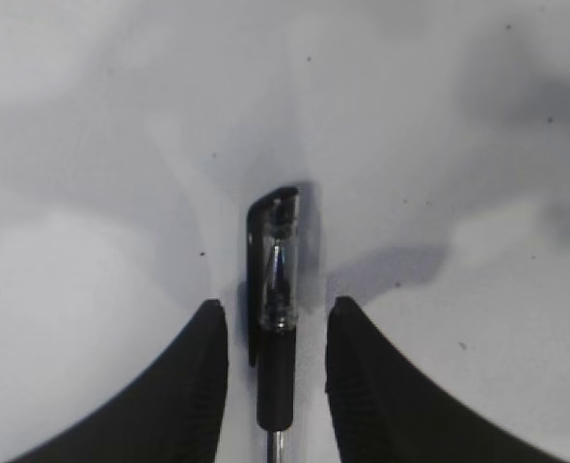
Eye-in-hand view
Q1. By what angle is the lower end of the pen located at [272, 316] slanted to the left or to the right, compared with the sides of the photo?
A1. To the right by 2 deg

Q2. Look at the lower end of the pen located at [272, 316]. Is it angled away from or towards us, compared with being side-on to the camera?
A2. Away from us

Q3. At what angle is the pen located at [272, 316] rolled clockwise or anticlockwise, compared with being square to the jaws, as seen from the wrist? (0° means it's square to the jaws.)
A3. Anticlockwise by 2 deg

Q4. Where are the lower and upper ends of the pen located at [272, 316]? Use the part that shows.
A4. [277, 462] and [268, 187]

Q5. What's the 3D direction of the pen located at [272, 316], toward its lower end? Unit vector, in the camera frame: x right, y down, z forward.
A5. (0.02, 0.95, 0.30)

